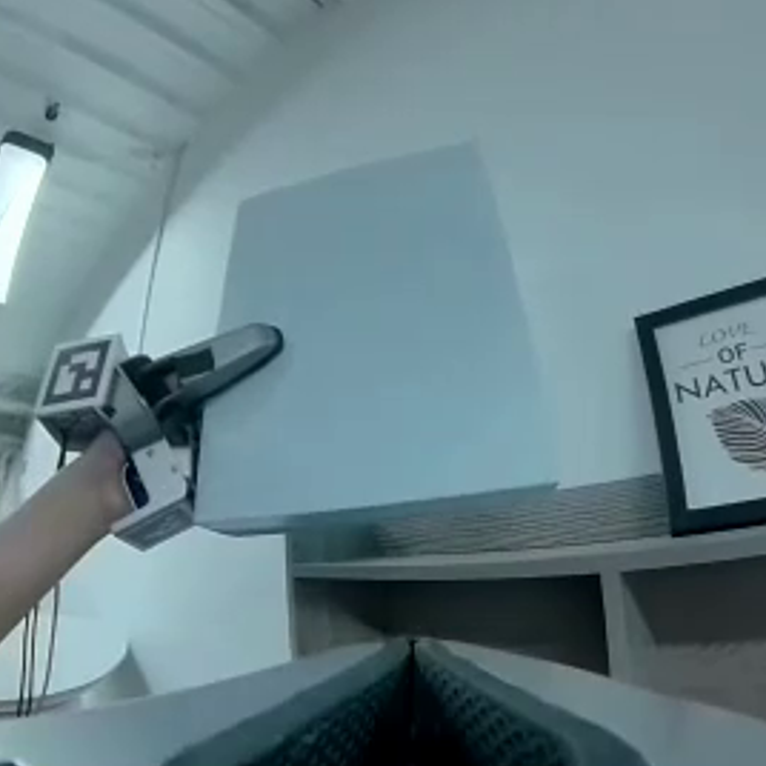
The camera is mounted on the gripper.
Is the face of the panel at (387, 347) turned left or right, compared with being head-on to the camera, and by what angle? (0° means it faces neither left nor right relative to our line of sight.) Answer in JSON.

{"direction": "left", "degrees": 18}

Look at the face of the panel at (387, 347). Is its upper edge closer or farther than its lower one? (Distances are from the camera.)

farther

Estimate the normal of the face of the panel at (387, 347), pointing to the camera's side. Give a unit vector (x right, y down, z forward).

(-0.27, -0.43, -0.86)

